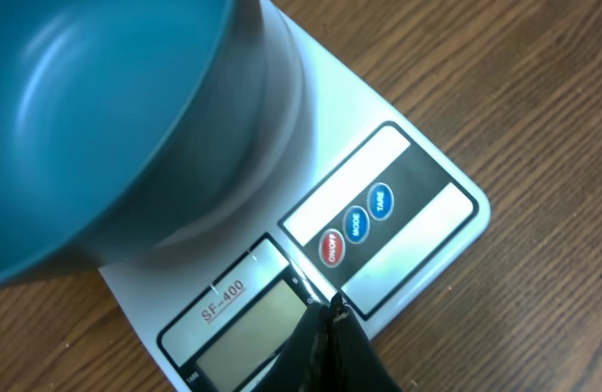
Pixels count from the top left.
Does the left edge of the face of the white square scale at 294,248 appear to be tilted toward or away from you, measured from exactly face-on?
away from me

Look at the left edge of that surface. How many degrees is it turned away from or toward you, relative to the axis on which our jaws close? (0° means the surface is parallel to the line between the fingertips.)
7° away from me

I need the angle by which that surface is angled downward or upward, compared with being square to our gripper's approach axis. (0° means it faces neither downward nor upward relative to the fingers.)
36° upward

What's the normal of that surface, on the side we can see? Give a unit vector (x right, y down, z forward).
[-0.21, -0.18, -0.96]

